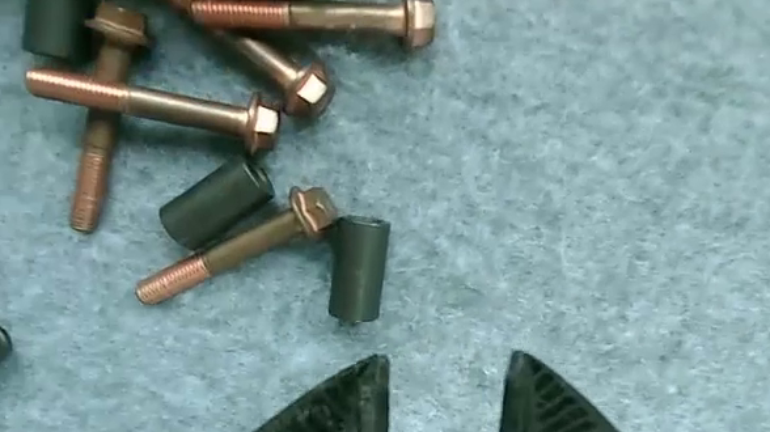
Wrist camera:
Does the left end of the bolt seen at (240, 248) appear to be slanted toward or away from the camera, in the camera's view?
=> Away
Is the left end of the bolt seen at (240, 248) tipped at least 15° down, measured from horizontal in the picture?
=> Yes
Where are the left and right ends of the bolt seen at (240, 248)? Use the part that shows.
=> (138, 298) and (333, 203)
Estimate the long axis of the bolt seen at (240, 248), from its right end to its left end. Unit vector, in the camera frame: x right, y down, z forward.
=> x=-0.88, y=0.43, z=0.18
